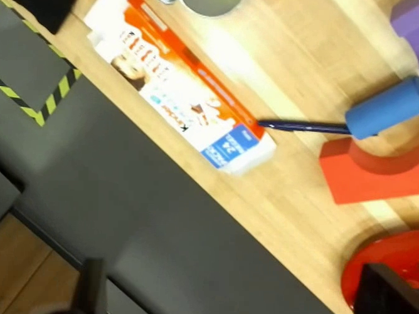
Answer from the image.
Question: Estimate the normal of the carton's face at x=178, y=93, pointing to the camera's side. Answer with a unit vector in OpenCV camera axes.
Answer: (-0.27, 0.54, -0.80)

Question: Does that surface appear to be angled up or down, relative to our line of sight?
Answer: down

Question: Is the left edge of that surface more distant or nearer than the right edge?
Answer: more distant

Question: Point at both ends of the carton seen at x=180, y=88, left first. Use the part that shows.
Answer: x=94, y=3 and x=260, y=167

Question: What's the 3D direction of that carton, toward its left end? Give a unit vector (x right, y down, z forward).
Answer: (-0.70, -0.67, -0.22)

